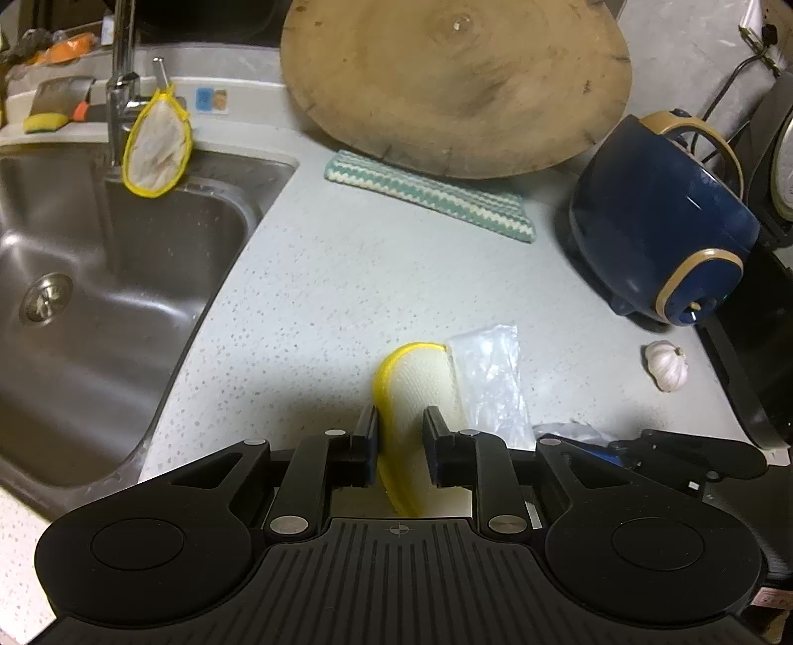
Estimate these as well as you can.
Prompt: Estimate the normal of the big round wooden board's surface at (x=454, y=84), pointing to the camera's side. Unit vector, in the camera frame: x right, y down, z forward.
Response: [-0.11, 0.49, -0.87]

